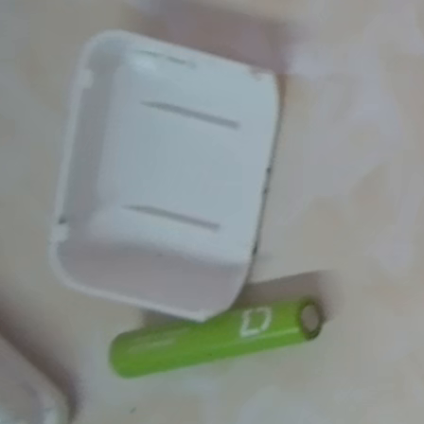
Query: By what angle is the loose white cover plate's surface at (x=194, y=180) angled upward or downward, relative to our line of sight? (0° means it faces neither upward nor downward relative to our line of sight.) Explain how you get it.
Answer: Normal (right, down, forward): [-0.41, 0.21, -0.89]
Result: 11 degrees downward
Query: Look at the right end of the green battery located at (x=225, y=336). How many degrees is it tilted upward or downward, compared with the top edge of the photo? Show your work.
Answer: Ends: right (x=323, y=315); left (x=109, y=361)
Result: 12 degrees upward
